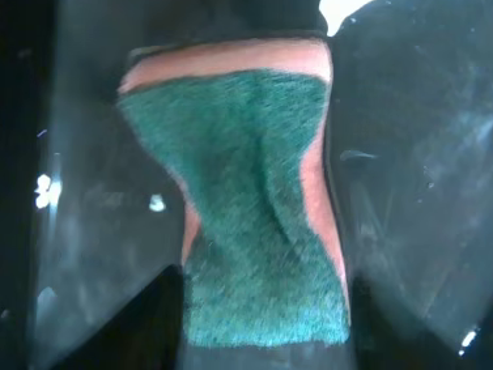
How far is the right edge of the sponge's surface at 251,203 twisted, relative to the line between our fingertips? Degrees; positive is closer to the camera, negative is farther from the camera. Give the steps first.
Normal (right, down, forward): [-0.11, 0.47, -0.87]
Line between the fingertips: [1.00, 0.01, -0.05]
Result: 4
